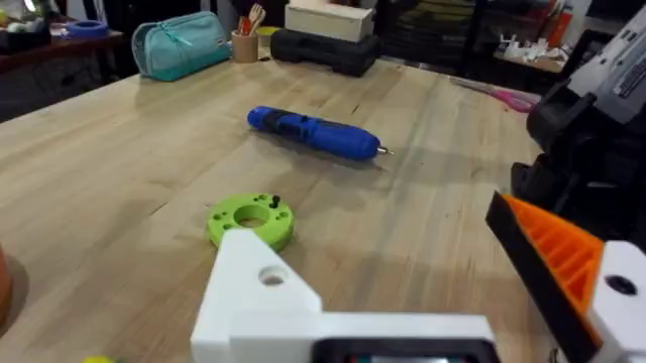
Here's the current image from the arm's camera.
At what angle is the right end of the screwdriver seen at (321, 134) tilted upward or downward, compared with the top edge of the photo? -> downward by 16 degrees
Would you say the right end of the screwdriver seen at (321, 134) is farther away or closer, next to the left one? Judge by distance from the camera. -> closer
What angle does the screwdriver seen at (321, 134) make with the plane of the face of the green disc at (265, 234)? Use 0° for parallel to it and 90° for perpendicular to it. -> 0 degrees
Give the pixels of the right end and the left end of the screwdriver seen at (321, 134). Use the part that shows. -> (392, 154) and (248, 113)
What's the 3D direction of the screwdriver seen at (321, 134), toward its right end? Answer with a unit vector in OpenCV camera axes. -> (0.91, 0.29, -0.30)
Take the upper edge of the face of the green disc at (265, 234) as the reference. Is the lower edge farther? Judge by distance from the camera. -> no
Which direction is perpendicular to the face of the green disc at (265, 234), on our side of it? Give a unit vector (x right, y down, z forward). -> (0.07, -0.82, -0.57)
